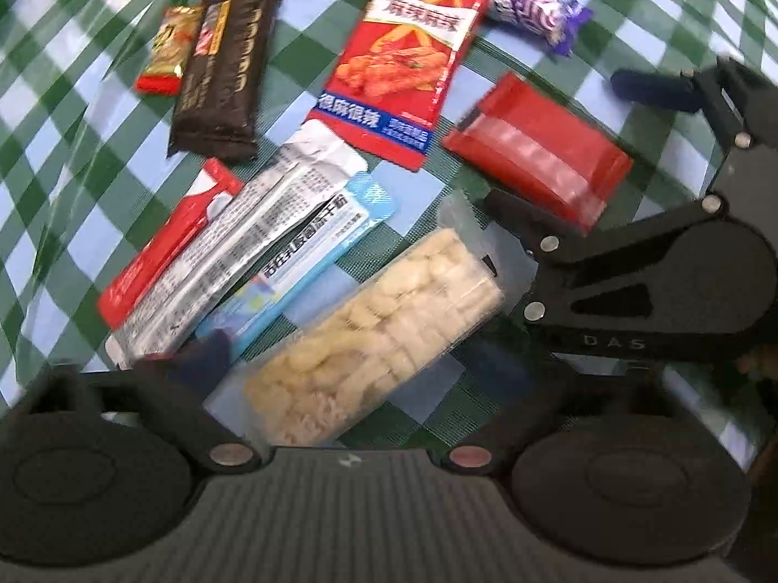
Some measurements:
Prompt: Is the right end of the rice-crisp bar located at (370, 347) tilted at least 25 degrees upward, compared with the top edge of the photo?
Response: Yes.

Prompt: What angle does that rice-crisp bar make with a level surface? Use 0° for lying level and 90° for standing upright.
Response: 1 degree.

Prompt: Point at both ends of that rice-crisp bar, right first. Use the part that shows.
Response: (478, 257) and (258, 432)

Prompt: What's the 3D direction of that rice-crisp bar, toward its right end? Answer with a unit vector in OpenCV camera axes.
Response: (0.77, -0.63, 0.05)

